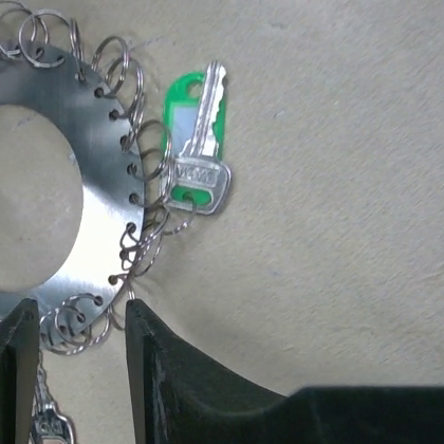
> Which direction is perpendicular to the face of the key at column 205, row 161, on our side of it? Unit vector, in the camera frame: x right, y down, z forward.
(-0.18, 0.05, -0.98)
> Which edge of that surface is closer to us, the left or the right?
The right edge
